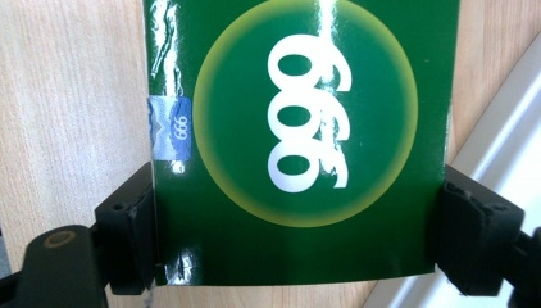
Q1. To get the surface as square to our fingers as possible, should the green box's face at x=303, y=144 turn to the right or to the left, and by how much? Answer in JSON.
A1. {"turn": "left", "degrees": 2}

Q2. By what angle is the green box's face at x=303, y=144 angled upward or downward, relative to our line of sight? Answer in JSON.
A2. {"direction": "down", "degrees": 9}

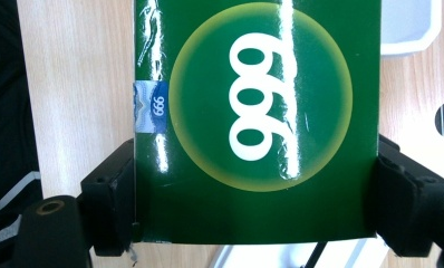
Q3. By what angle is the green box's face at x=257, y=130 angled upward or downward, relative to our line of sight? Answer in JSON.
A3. {"direction": "down", "degrees": 3}

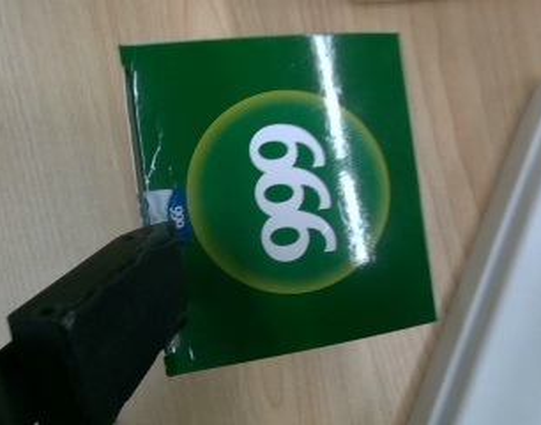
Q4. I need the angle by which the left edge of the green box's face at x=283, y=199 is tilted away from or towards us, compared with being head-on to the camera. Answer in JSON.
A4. {"direction": "towards", "degrees": 2}

